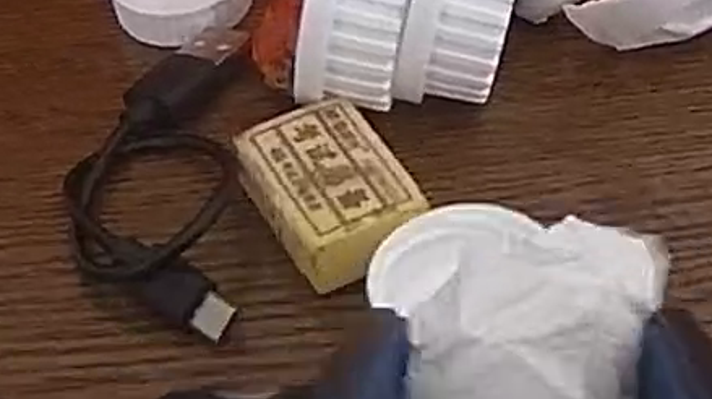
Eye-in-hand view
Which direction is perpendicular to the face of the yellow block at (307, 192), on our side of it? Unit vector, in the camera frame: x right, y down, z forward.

(-0.08, -0.64, -0.77)

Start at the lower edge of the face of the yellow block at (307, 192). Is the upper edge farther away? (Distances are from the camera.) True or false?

true

